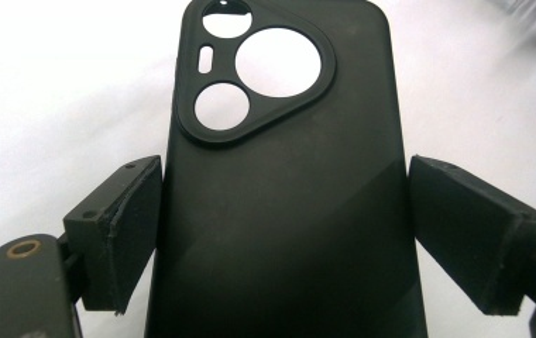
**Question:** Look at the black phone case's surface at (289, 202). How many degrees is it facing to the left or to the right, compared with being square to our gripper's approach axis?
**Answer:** To the right by 1°

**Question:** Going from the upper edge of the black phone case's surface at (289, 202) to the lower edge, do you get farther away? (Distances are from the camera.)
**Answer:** No

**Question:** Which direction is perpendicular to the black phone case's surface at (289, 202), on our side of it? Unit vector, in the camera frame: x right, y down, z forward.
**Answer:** x=0.06, y=-0.28, z=-0.96

